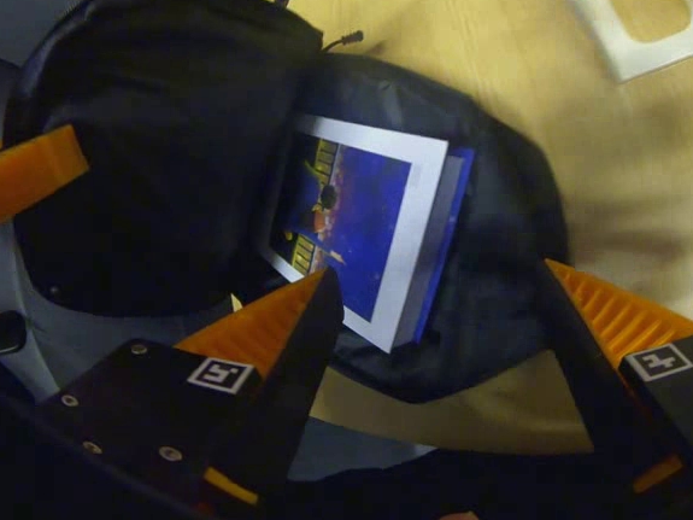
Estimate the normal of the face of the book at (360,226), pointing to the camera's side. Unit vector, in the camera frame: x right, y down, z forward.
(-0.74, 0.10, -0.66)
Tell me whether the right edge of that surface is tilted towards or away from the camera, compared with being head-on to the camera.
Towards
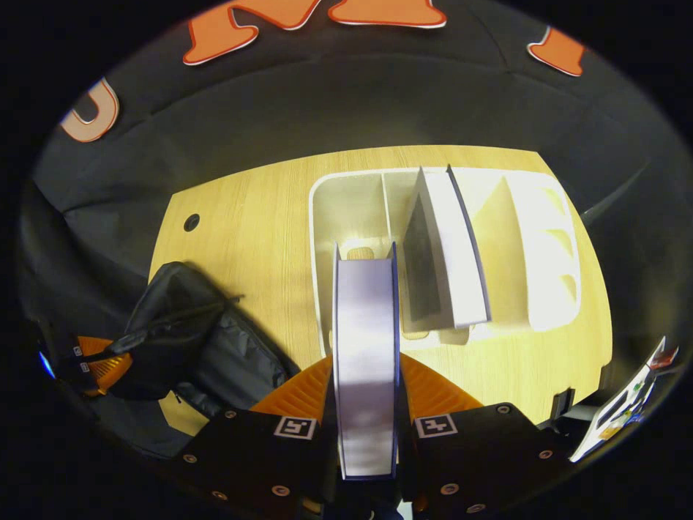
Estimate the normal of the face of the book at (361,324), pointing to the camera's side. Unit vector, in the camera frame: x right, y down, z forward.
(-0.06, -0.29, -0.96)
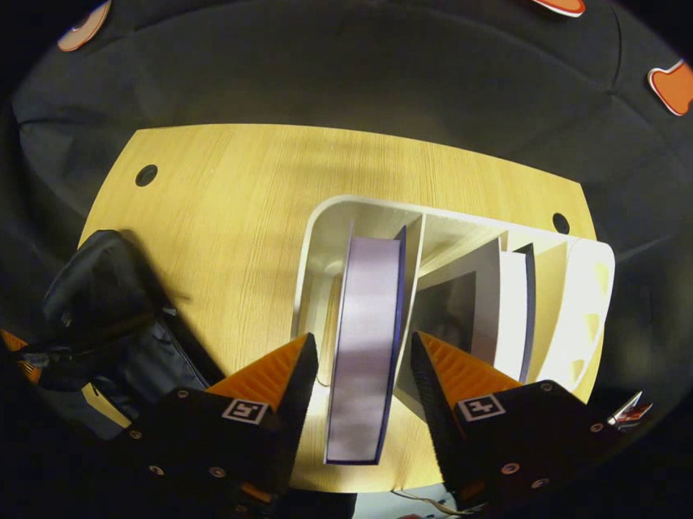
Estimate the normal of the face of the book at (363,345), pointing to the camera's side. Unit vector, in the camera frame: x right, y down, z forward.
(0.11, -0.23, -0.97)
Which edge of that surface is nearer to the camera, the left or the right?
Left
